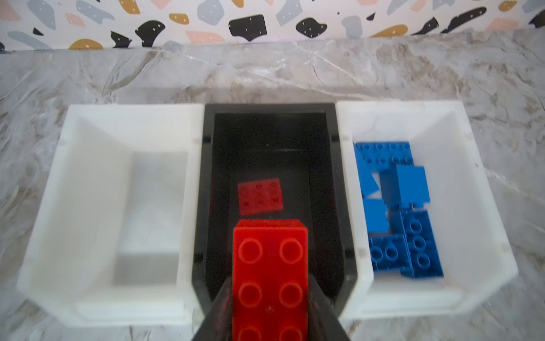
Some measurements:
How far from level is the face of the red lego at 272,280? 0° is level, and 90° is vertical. 13 degrees
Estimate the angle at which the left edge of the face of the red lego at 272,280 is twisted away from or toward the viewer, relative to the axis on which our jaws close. 0 degrees
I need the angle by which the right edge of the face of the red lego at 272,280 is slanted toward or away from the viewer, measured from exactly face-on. 2 degrees away
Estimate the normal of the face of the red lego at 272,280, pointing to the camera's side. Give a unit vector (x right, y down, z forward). (0.03, -0.10, -0.99)
